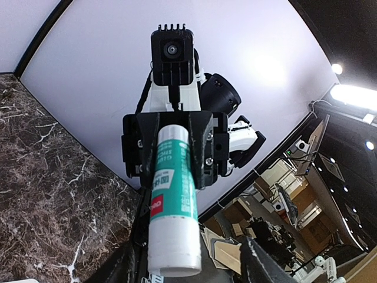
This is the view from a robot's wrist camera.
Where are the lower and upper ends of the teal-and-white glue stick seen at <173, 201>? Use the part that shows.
<175, 277> and <171, 124>
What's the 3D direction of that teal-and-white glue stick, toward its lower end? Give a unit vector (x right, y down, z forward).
x=0.07, y=0.67, z=-0.74
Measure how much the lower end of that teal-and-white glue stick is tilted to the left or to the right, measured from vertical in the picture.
1 deg to the right
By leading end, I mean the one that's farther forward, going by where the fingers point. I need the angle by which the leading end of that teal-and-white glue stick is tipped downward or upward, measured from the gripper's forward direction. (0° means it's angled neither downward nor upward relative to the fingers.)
19 deg upward
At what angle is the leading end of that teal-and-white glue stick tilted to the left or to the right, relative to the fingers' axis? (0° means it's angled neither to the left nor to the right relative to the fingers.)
3 deg to the left
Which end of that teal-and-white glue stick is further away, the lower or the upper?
The upper end
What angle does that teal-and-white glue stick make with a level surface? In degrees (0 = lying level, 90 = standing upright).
17 deg
